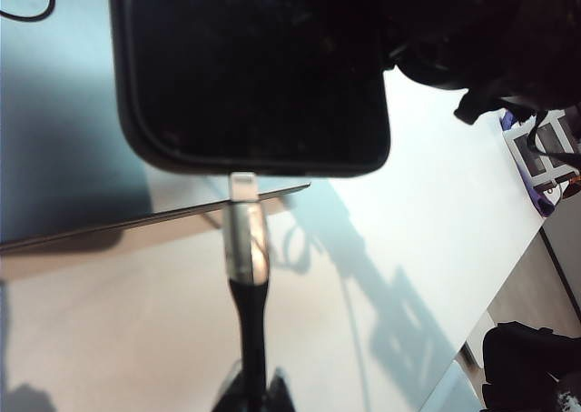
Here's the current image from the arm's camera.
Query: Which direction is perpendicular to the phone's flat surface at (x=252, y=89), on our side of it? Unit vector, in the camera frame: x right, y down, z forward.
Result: [0.53, -0.13, -0.84]
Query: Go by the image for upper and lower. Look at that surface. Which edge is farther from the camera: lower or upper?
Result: Upper
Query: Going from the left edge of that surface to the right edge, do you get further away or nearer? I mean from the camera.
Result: Further away
